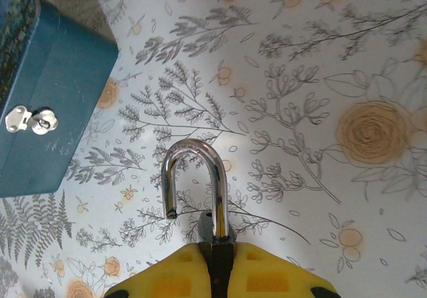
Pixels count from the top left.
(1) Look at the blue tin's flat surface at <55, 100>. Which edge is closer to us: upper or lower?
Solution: upper
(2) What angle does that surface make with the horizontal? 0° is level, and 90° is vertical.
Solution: 86 deg
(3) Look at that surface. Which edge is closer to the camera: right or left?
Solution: left
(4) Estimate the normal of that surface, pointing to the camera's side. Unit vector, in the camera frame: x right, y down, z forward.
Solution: (0.78, 0.53, -0.33)
